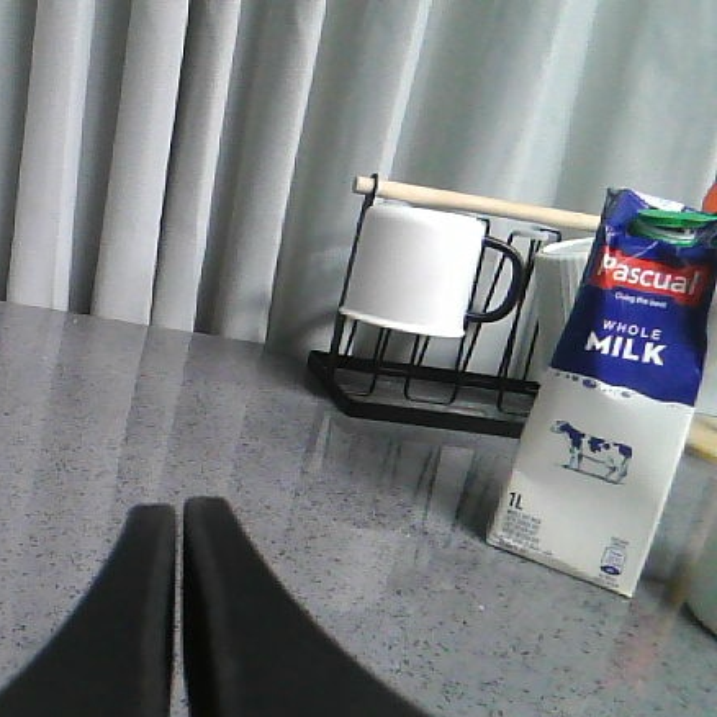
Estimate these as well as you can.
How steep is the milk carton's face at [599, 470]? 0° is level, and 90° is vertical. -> 88 deg
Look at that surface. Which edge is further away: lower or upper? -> lower
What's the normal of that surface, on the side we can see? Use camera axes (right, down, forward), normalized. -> x=-0.29, y=0.21, z=-0.93
